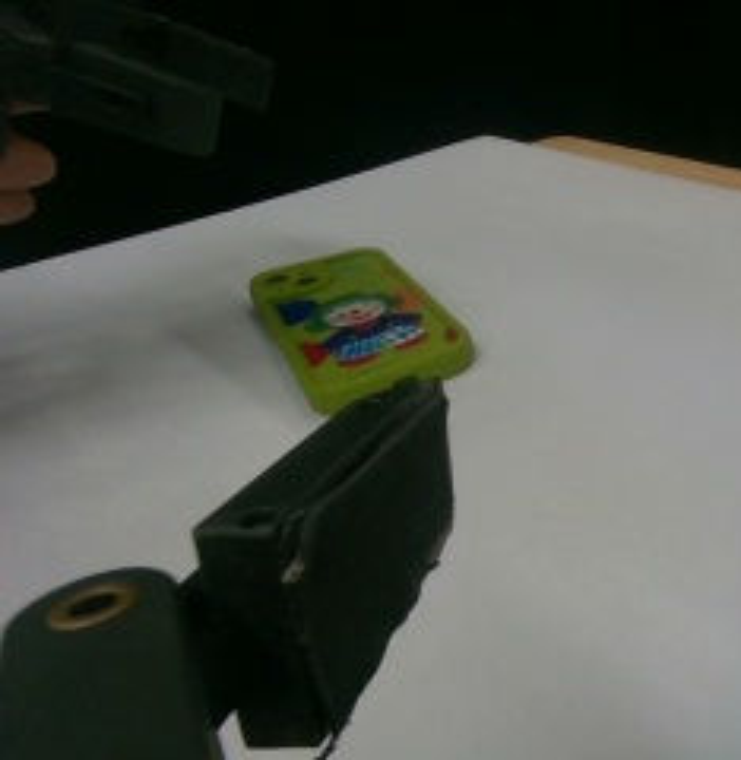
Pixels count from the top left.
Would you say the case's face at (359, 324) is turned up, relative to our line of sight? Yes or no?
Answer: yes
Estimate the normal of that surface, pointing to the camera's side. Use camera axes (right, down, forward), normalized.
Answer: x=-0.25, y=-0.82, z=-0.51
